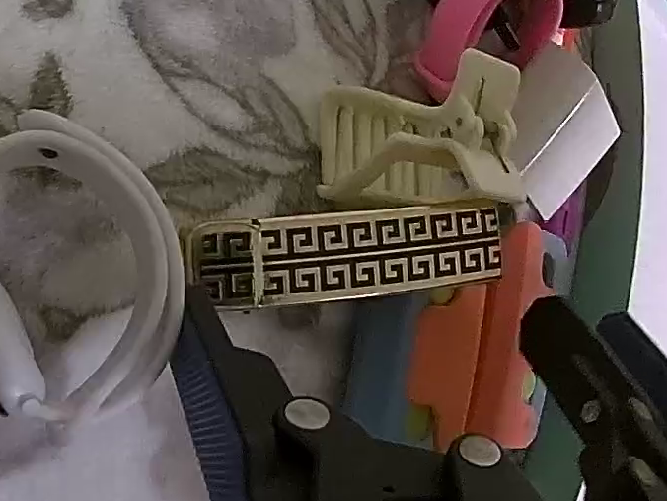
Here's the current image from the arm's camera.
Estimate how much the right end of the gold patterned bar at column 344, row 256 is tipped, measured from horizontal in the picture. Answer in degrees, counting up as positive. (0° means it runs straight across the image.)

6

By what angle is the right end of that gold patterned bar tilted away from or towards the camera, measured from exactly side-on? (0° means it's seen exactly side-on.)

17 degrees away

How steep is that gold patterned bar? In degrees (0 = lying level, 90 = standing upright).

21 degrees

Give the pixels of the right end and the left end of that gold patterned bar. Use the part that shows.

column 501, row 235 and column 185, row 271

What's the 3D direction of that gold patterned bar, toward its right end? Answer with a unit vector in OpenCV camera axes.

x=0.96, y=-0.08, z=0.26

